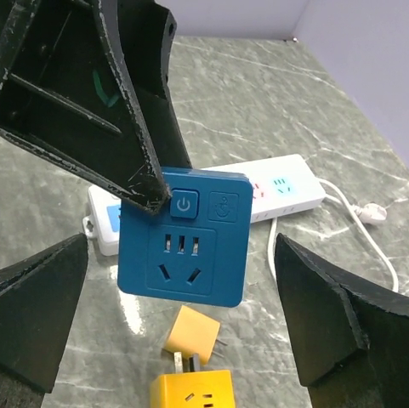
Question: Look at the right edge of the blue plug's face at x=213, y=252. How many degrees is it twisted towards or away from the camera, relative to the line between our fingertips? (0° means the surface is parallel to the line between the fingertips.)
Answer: 5° towards

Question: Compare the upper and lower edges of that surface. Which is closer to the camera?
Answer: upper

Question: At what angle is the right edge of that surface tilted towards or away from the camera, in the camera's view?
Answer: 2° towards

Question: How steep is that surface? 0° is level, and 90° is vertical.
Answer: 46°

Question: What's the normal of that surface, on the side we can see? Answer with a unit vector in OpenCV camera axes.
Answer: (-0.06, 0.12, -0.99)

